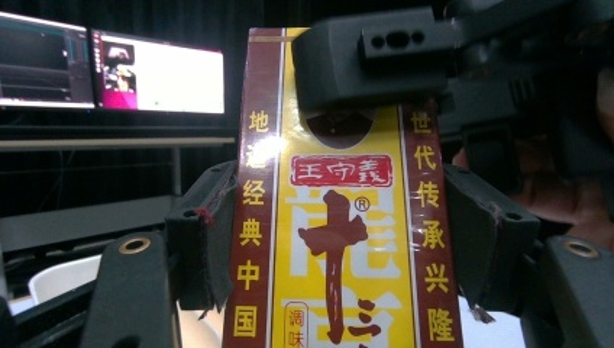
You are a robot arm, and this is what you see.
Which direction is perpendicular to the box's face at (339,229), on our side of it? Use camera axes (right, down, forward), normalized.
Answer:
(-0.04, -0.31, -0.95)
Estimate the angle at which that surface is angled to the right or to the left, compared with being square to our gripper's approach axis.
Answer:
Left by 3 degrees
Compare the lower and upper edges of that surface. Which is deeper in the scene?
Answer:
Upper
